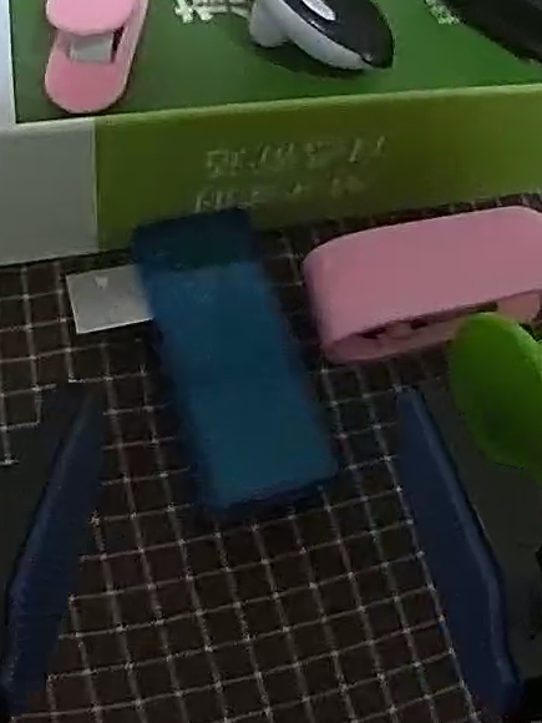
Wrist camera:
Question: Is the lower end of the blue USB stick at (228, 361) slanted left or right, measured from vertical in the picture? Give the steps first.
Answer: Ends: lower (280, 506); upper (177, 215)
Result: Right

